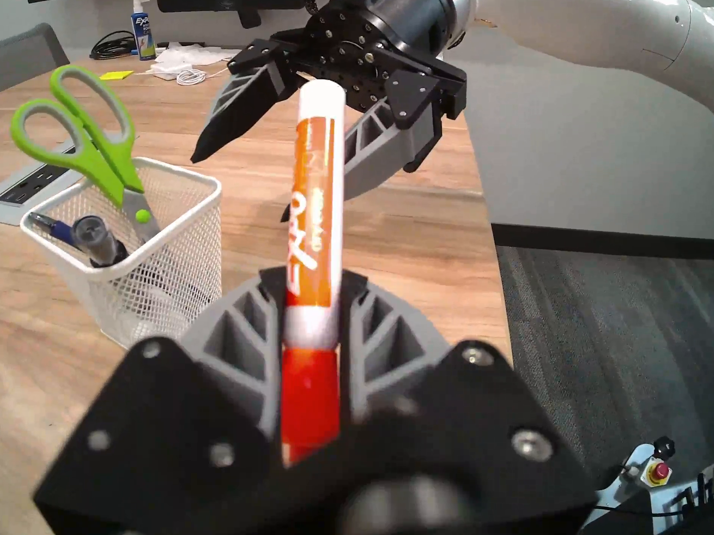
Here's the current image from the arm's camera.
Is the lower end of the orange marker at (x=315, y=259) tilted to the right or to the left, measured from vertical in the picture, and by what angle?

Left by 2°

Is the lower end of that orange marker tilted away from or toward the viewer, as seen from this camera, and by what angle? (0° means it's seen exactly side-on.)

Toward by 10°

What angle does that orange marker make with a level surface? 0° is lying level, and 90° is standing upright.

39°

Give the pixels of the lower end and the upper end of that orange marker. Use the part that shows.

(x=307, y=461) and (x=322, y=80)

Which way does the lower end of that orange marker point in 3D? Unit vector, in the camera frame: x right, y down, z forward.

x=-0.02, y=0.99, z=-0.12

